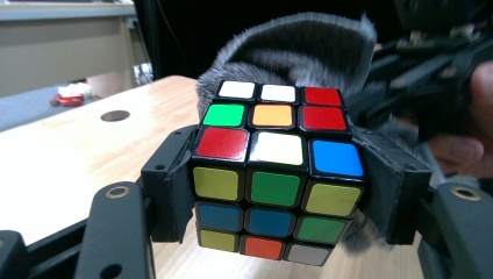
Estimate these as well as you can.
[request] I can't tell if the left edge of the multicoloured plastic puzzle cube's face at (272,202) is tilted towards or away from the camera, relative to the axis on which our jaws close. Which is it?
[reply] Away from the camera
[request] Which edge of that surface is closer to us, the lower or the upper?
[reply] The upper edge
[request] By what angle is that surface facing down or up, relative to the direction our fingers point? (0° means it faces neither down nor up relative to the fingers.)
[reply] 15 degrees down
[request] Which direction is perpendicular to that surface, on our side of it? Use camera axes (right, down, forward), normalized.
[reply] x=-0.14, y=0.54, z=-0.83
